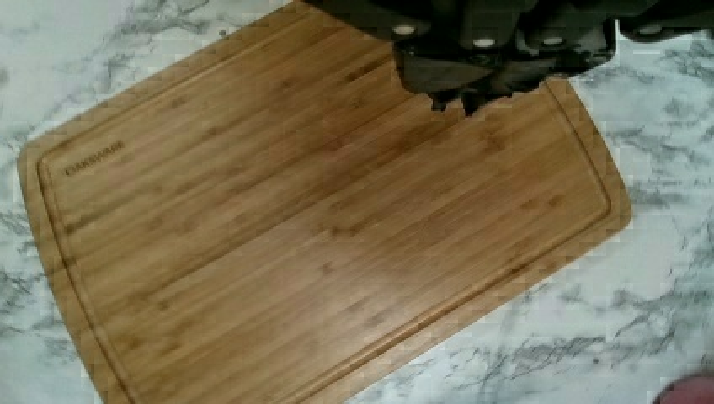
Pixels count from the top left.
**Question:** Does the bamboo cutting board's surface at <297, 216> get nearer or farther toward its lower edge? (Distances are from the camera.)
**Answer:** Nearer.

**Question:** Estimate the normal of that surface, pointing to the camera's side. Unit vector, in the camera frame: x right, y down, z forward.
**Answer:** (-0.02, -0.19, -0.98)

